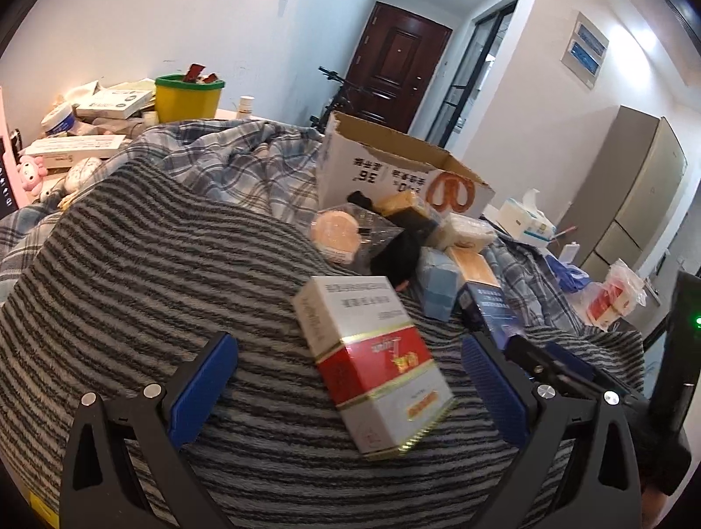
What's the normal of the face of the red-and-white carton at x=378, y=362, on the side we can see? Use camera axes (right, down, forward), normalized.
[0.56, -0.62, -0.55]

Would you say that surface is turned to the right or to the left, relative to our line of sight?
to the right

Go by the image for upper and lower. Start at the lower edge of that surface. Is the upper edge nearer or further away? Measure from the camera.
further away

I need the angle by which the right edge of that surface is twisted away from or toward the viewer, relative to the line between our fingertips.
33 deg away from the viewer

